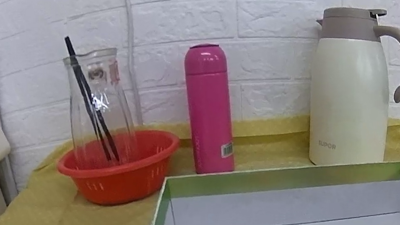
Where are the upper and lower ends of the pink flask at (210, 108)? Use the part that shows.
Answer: (203, 44) and (217, 173)
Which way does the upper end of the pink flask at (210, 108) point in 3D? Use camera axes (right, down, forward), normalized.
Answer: x=-0.12, y=-0.98, z=-0.15
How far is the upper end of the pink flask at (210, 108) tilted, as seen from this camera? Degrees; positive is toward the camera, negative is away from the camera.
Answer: 9
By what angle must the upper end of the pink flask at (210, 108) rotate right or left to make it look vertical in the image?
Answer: Turn it 6° right.
